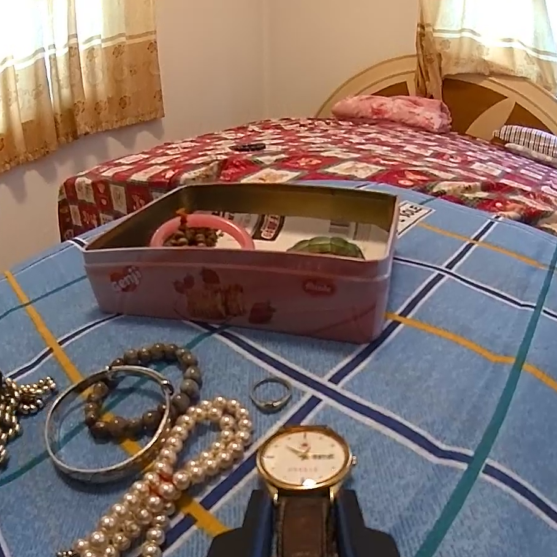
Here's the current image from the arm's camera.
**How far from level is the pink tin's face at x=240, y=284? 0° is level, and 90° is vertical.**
87 degrees.

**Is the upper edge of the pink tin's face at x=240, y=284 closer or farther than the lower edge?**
Closer.

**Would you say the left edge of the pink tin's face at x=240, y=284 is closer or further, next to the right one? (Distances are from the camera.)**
Further.

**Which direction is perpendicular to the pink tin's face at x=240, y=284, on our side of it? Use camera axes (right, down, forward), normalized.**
[-0.31, 0.40, -0.86]

